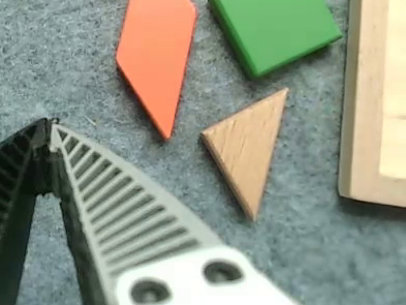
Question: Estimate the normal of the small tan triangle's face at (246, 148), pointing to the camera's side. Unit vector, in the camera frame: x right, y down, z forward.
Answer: (0.19, 0.02, -0.98)

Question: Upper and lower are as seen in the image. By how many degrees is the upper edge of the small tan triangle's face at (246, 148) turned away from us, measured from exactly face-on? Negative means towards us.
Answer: 0

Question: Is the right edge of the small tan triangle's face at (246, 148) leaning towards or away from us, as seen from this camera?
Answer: away

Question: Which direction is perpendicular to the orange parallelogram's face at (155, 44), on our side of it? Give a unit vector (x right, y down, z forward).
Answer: (0.18, 0.03, -0.98)

